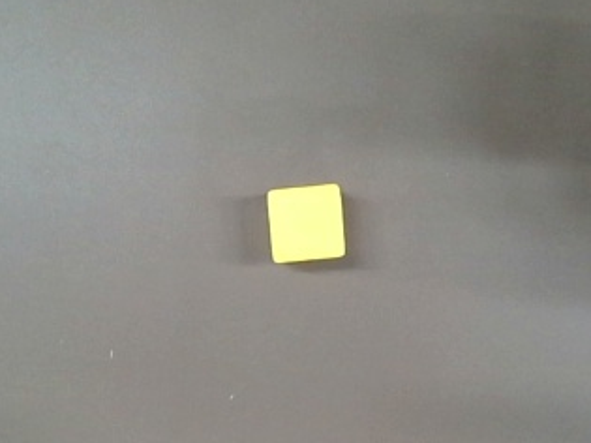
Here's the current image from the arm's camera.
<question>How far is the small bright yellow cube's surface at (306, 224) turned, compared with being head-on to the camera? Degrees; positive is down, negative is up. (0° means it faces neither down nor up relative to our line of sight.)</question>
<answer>-1</answer>
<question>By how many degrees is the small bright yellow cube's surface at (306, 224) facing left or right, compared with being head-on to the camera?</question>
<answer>Right by 3 deg</answer>
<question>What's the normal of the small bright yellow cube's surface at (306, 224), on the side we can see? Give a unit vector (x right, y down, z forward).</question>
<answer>[0.04, -0.02, -1.00]</answer>
